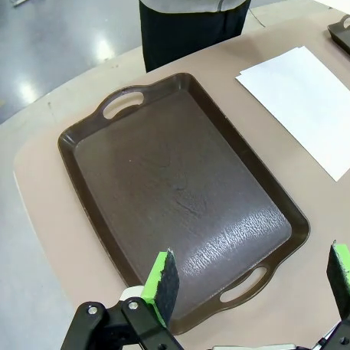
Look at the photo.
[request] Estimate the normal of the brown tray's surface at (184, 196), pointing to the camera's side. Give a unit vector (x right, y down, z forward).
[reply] [-0.05, -0.37, -0.93]
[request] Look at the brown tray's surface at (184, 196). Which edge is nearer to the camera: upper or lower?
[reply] lower
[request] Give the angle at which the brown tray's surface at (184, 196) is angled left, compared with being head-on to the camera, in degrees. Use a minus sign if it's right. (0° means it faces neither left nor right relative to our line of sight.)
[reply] 1
